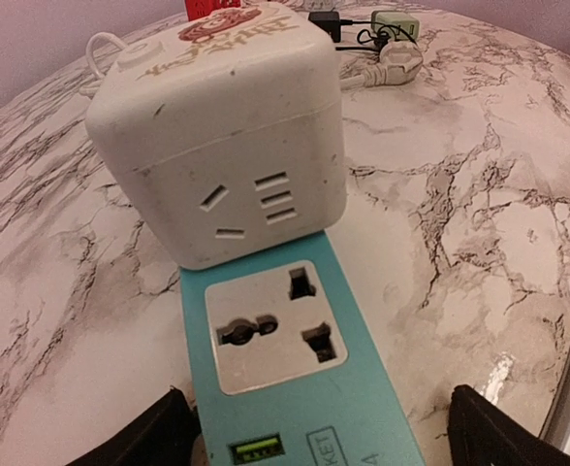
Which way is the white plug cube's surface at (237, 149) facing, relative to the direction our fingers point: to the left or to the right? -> Right.
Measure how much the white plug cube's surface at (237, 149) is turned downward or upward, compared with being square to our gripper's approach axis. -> Down by 24°.
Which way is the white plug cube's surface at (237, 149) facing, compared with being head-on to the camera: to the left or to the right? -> Right.
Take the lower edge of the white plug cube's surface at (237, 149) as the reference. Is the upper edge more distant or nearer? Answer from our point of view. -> Nearer.
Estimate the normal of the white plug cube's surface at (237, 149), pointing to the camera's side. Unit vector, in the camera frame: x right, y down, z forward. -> (0.25, 0.70, -0.67)
